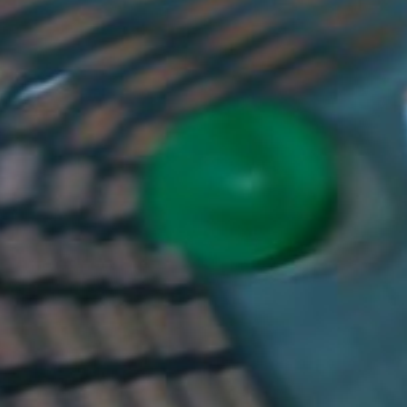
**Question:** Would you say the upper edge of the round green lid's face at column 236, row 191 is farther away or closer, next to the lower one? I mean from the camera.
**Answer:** Farther away

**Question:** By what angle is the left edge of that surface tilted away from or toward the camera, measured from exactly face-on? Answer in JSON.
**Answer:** {"direction": "away", "degrees": 29}

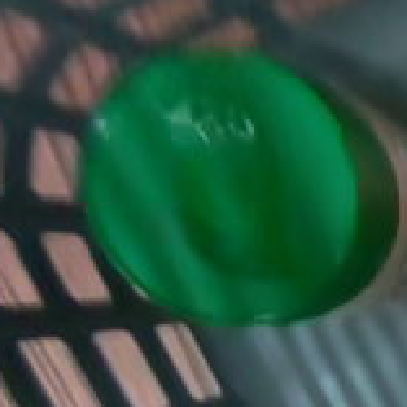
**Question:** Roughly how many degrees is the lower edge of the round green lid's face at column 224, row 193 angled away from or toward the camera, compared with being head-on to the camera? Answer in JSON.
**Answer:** {"direction": "toward", "degrees": 4}

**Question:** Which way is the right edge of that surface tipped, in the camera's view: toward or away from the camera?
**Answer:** Toward

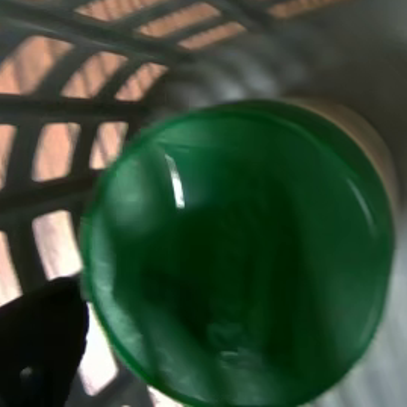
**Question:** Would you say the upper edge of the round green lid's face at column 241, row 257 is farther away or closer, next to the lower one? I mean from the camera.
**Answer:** Closer

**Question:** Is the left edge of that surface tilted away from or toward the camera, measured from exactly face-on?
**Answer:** Away

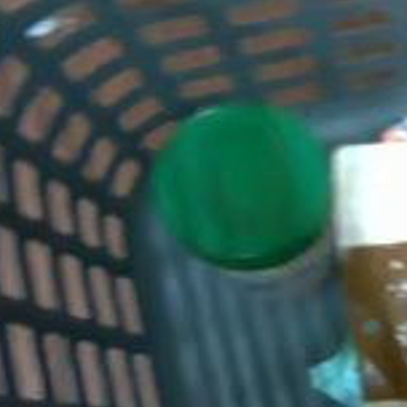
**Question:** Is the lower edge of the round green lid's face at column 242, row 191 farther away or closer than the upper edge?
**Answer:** Closer

